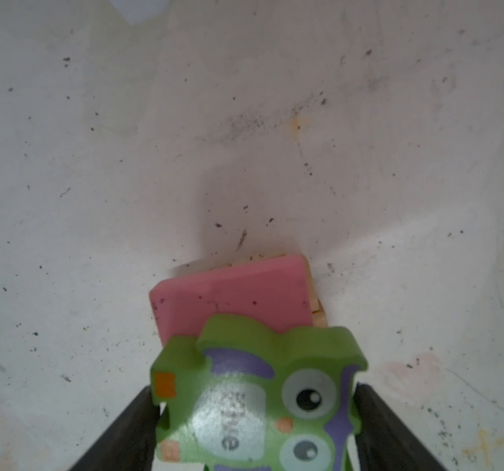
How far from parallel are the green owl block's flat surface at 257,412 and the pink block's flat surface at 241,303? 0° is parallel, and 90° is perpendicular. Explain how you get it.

Normal (right, down, forward): [-0.05, 0.11, -0.99]
Other normal: [-0.05, 0.12, -0.99]
Result: 0°.

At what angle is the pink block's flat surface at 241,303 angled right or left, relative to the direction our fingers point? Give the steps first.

Normal (right, down, forward): [-0.05, 0.12, -0.99]
Fingers: [0.01, -0.41, 0.91]
Result: 3° left.

